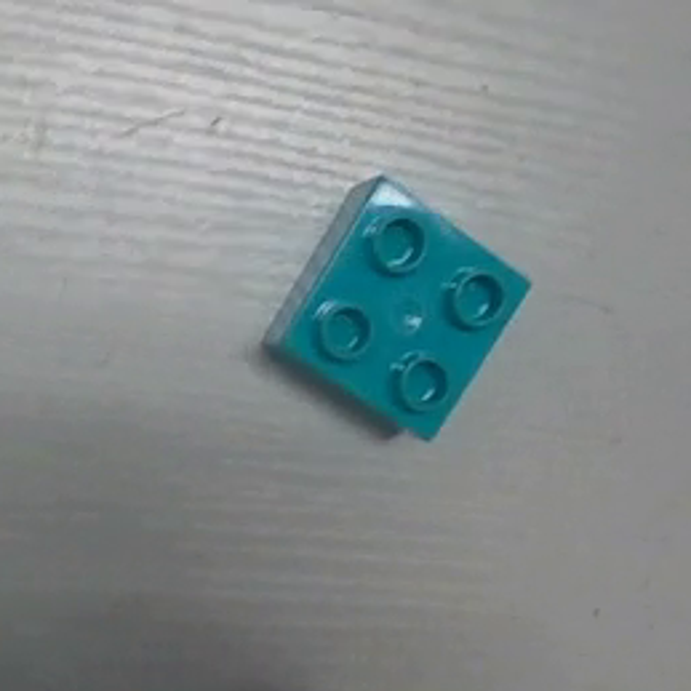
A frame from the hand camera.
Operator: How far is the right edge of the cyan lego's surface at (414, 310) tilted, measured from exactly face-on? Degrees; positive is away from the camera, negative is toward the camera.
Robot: 16
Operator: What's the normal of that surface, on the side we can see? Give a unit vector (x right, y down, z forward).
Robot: (0.22, 0.04, -0.97)
